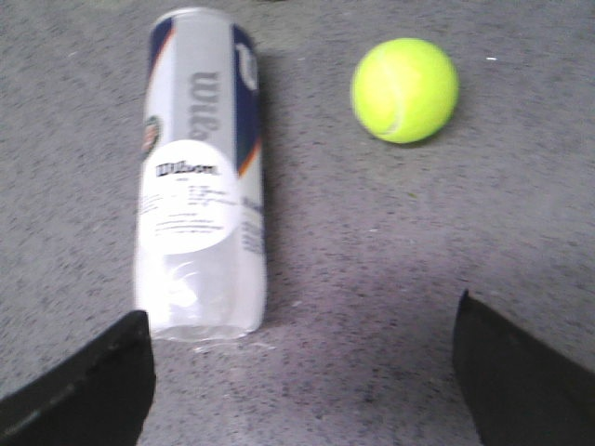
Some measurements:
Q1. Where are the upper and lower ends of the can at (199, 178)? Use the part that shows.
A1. (198, 7) and (199, 340)

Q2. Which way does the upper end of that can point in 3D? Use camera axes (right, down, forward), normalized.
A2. [-0.08, -0.93, 0.36]

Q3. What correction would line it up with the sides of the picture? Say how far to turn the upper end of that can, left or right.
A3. 0 deg.

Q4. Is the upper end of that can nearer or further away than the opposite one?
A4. Further away.

